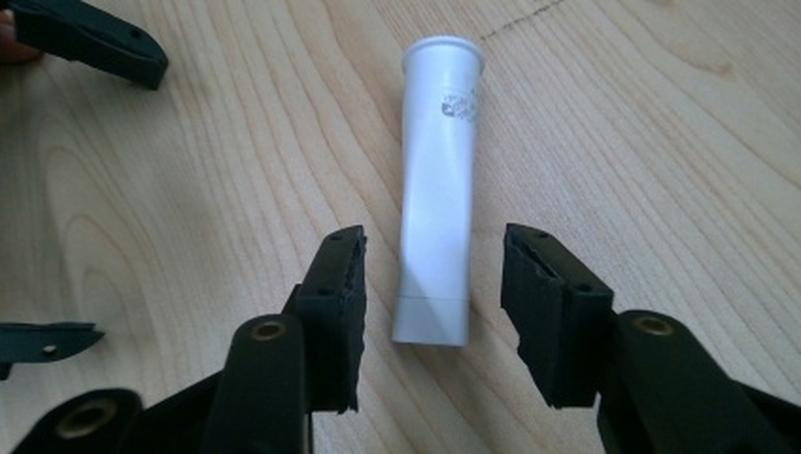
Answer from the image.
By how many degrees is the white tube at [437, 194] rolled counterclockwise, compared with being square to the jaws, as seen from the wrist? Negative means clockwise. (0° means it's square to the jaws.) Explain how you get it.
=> Ends: upper [444, 36]; lower [429, 344]
Axis, lower to upper (right, down, forward): x=0.06, y=-0.98, z=0.20
Fingers: x=-0.01, y=-0.31, z=0.95
Result: -4
